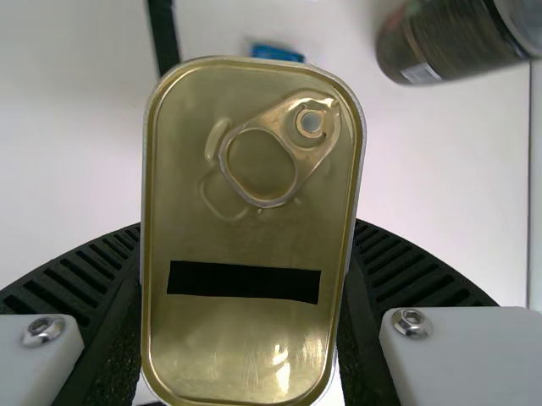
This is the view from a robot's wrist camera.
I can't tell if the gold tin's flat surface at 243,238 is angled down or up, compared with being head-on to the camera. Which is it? down
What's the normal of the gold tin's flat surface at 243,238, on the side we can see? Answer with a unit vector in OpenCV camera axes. x=0.03, y=0.14, z=-0.99
